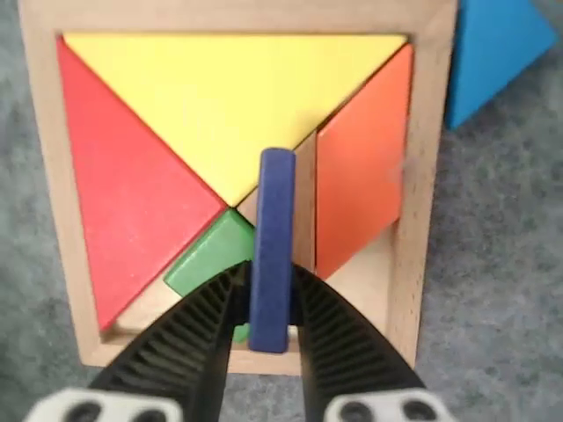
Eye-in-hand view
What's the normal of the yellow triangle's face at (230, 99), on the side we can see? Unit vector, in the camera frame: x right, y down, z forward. (-0.11, 0.27, -0.96)
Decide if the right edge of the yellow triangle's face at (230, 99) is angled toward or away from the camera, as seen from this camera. Toward
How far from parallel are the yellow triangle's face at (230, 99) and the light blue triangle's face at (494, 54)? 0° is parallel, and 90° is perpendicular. 1 deg
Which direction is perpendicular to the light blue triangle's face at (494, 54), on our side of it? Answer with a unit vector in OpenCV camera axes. (-0.11, 0.29, -0.95)
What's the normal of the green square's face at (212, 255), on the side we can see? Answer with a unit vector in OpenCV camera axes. (-0.07, 0.32, -0.95)
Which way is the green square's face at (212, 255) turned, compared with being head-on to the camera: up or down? Down
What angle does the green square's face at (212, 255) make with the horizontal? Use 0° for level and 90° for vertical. 2 deg
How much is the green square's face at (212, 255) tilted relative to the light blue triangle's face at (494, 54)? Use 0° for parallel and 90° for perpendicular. 3 deg
